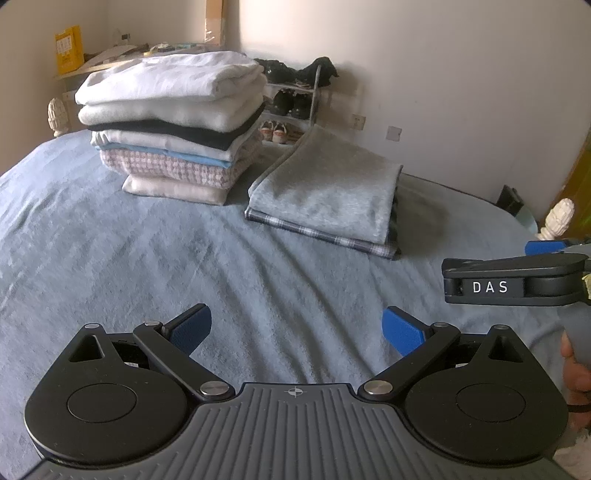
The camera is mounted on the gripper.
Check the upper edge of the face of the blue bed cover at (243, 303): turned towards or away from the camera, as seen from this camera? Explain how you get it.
Normal (right, down, forward): x=0.10, y=-0.71, z=-0.70
Result: Away from the camera.

